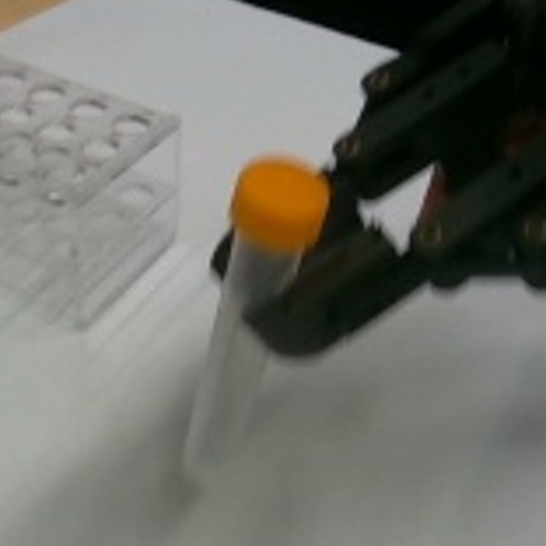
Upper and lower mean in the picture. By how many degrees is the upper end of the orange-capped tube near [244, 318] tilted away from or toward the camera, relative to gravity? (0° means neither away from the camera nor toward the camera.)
toward by 1 degree
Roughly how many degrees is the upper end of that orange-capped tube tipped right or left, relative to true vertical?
right by 5 degrees
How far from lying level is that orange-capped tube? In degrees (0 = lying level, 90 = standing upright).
85 degrees
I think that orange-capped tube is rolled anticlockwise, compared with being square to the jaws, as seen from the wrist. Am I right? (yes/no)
no
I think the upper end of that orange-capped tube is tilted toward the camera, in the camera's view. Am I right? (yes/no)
yes
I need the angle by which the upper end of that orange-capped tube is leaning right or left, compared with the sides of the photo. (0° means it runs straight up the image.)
right by 15 degrees
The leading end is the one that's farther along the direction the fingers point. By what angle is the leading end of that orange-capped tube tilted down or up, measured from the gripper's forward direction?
down by 64 degrees
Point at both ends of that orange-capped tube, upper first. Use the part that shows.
[287, 158] and [201, 479]
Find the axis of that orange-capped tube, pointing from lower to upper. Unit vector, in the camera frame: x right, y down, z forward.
(0.20, -0.71, -0.67)
